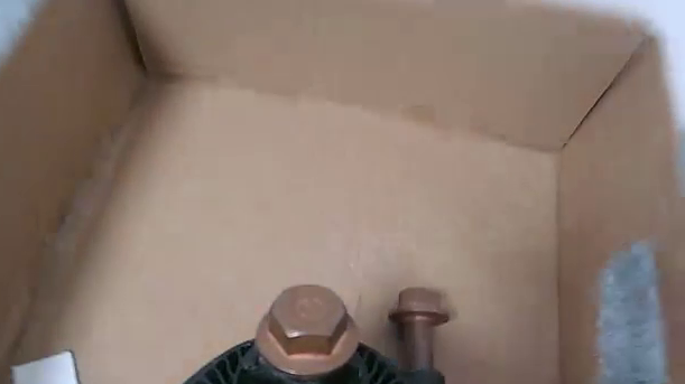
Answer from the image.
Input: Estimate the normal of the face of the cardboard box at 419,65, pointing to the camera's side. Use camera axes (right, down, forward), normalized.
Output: (-0.15, 0.80, -0.59)
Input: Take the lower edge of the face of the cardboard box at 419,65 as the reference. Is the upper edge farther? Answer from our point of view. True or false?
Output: False.
